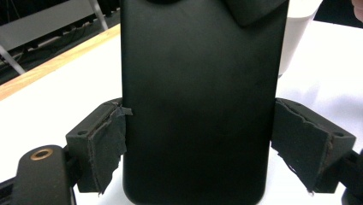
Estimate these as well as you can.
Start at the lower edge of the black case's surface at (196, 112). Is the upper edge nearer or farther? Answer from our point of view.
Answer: Nearer
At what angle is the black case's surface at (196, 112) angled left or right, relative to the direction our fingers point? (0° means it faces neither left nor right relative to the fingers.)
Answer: Left by 3°
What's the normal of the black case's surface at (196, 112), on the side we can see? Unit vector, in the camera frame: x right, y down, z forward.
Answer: x=-0.05, y=0.17, z=-0.98
